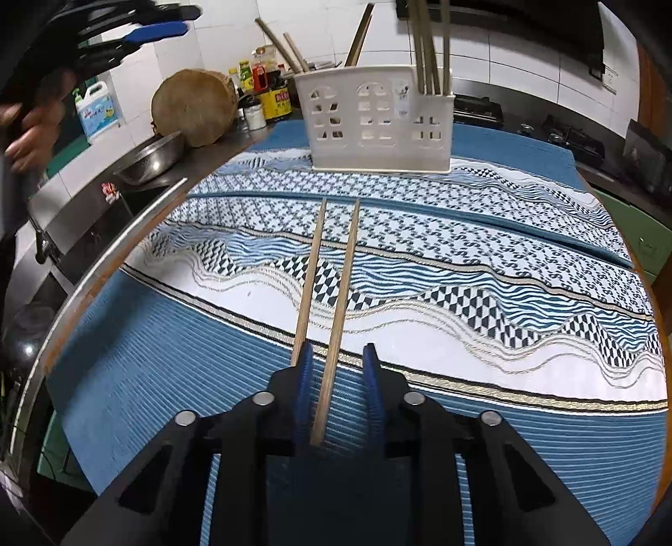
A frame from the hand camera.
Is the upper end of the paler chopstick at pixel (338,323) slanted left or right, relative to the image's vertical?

right

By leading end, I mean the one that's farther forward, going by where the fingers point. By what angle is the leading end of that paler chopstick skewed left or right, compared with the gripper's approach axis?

11 degrees right

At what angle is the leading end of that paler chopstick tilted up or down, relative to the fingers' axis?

37 degrees up

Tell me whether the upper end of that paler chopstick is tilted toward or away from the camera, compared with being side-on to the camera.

away

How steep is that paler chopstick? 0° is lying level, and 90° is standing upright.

0 degrees

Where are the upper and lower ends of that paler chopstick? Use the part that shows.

(358,199) and (316,446)

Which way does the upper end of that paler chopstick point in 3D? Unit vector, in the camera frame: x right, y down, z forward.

x=0.15, y=-0.74, z=0.66

